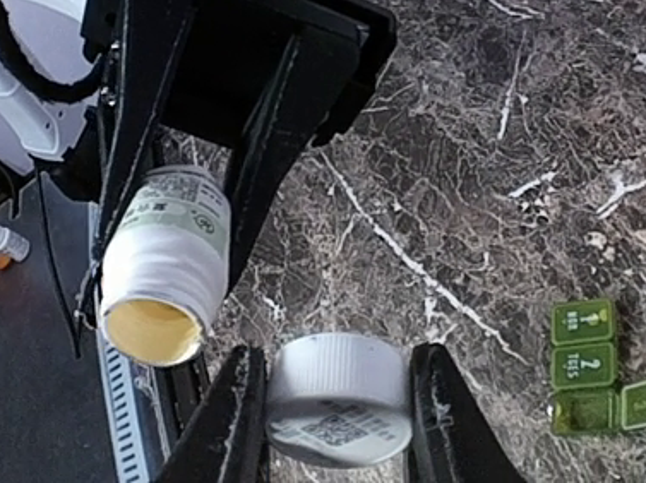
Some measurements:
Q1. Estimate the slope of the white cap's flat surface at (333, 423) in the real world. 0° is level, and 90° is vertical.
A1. 67 deg

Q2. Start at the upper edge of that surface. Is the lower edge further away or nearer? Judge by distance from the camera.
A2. further away

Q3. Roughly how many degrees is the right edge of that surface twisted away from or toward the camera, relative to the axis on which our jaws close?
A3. 2 deg toward

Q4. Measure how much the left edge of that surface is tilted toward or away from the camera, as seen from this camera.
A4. 4 deg away

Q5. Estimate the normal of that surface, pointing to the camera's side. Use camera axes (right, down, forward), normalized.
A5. [-0.05, 0.63, -0.78]

